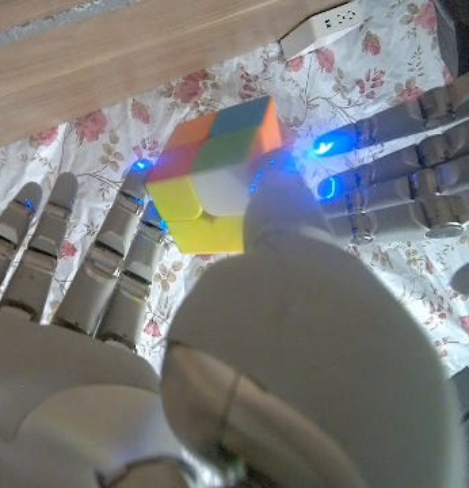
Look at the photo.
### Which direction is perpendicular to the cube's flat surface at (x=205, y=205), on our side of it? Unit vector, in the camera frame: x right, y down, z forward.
x=-0.16, y=0.70, z=-0.69

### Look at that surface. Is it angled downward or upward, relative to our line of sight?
down

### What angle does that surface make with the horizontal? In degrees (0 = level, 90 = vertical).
64 degrees

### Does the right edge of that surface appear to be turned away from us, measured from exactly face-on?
no

